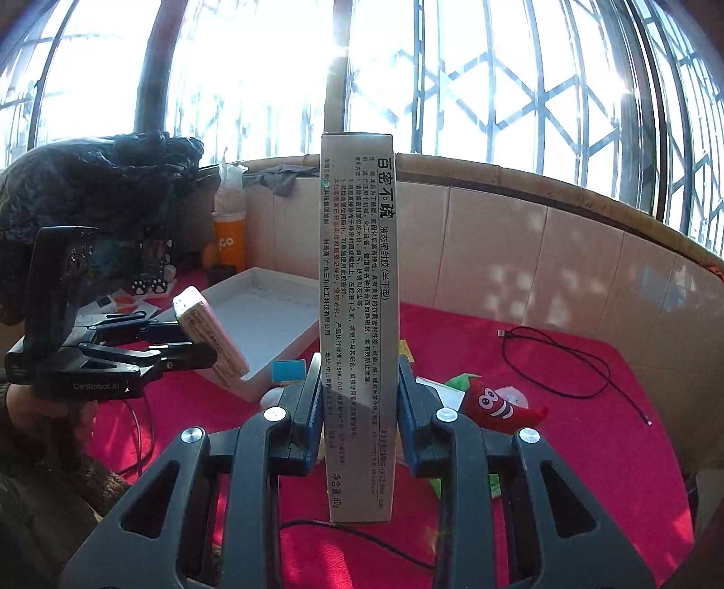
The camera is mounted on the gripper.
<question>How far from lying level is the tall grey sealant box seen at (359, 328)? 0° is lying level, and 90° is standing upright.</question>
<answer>67 deg</answer>
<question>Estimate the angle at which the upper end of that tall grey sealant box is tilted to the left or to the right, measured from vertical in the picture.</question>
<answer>0 deg</answer>
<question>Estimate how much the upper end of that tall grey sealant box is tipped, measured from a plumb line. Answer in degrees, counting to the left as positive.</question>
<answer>4</answer>
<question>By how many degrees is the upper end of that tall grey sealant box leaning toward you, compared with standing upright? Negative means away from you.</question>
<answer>-23</answer>
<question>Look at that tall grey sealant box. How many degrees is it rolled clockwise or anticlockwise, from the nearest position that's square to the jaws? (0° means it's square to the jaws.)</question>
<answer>1 deg anticlockwise</answer>
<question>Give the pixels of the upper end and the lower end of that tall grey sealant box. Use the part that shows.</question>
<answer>(358, 131) and (360, 523)</answer>
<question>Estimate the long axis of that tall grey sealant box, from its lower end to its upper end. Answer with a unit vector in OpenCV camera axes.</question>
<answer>(-0.01, -1.00, -0.02)</answer>
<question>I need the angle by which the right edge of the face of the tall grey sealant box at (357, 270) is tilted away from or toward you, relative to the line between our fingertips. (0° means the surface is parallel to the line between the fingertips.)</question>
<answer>1 deg away from me</answer>
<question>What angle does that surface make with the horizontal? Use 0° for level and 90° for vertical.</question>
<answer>68 deg</answer>
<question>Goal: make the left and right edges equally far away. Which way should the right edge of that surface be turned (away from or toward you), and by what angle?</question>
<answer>turn it 1 deg toward me</answer>
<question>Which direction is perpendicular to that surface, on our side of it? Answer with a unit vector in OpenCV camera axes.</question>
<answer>(0.03, 0.04, -1.00)</answer>
